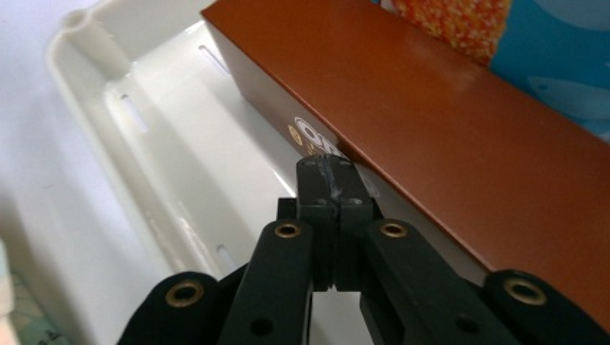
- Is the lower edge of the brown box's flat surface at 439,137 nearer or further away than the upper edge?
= Nearer
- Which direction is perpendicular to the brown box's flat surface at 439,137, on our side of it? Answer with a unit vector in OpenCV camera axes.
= x=-0.09, y=-0.42, z=-0.90
